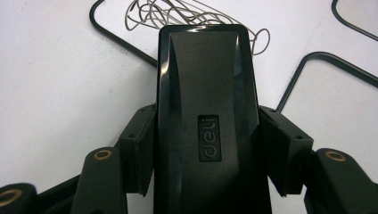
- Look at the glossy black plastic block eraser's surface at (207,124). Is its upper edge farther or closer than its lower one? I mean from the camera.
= farther
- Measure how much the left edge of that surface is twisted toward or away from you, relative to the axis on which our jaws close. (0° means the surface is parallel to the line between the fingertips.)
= 2 degrees toward me
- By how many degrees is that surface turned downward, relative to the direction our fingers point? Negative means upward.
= -35
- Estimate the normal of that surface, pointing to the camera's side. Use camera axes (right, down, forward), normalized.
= (0.03, -0.30, -0.95)
